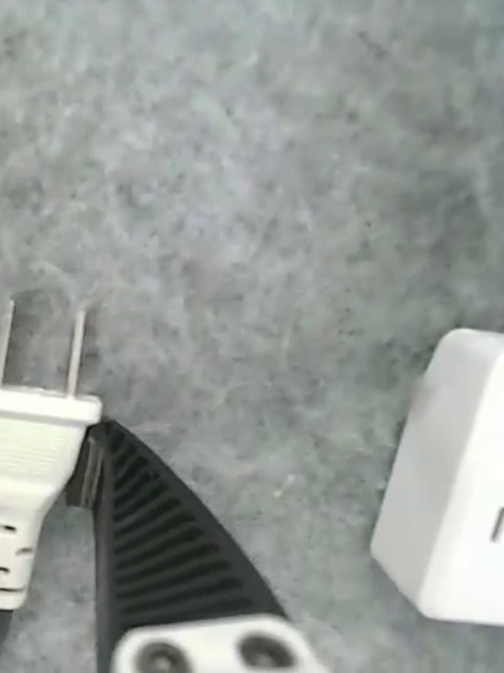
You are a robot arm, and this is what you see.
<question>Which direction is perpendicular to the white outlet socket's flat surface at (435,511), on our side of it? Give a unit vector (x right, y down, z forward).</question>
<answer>x=-0.86, y=-0.04, z=-0.50</answer>
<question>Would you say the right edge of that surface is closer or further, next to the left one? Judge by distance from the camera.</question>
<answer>closer</answer>
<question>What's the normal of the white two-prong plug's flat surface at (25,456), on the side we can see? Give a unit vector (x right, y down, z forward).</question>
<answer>x=0.35, y=0.13, z=-0.93</answer>
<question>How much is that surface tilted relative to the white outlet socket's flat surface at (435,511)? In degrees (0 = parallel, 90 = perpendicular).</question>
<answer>81 deg</answer>
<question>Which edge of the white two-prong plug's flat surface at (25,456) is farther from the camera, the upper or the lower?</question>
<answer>the lower edge</answer>
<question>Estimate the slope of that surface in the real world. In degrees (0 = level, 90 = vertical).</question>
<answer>10 deg</answer>
